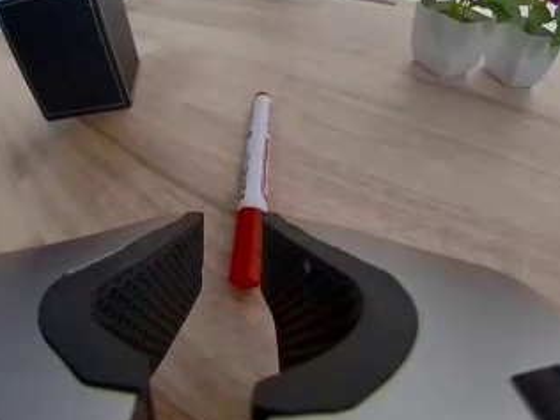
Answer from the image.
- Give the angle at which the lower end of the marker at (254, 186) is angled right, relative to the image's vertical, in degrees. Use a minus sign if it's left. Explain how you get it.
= Ends: lower (243, 287); upper (262, 92)
Result: -6
